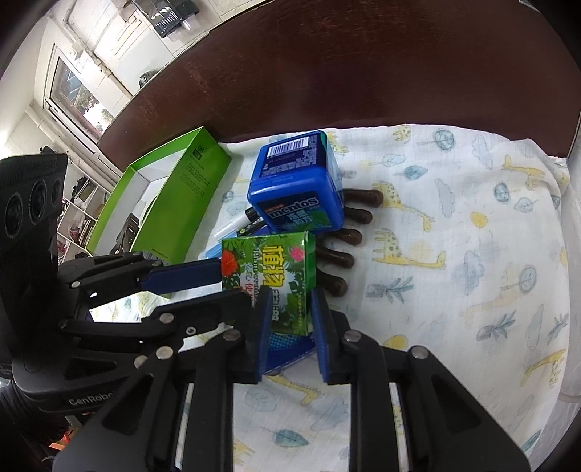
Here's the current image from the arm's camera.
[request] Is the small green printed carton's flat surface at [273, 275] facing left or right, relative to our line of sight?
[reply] Left.
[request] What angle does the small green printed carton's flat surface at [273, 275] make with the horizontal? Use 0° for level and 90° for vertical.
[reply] 22°.
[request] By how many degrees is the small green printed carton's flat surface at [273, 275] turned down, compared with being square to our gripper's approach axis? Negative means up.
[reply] -20
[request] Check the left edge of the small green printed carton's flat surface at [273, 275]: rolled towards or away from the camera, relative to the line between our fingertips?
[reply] Away.
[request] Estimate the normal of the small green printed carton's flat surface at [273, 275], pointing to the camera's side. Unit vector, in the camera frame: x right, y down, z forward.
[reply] (-0.38, -0.09, -0.92)
